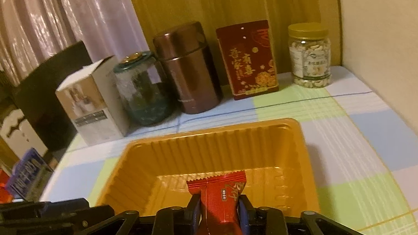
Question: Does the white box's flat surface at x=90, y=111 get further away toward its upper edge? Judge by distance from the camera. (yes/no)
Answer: No

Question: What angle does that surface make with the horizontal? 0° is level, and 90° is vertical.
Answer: 90 deg

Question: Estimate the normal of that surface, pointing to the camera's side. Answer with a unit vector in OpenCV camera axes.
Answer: (-0.03, 0.56, -0.83)

